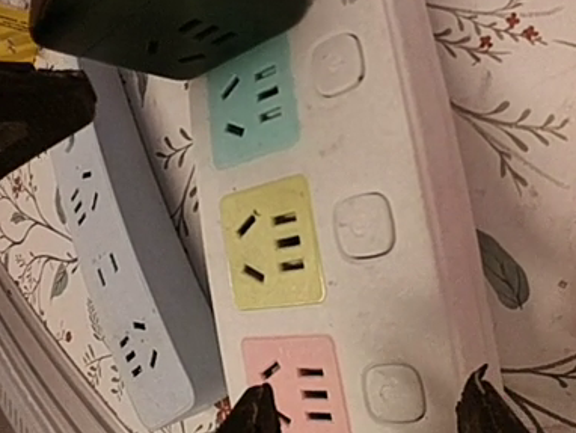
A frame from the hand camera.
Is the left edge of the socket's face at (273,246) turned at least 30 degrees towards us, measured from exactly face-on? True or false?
False.
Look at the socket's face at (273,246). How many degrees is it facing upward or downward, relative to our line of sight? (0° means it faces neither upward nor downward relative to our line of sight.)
5 degrees down.
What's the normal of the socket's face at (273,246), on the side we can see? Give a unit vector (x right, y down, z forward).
(-0.64, 0.01, -0.77)
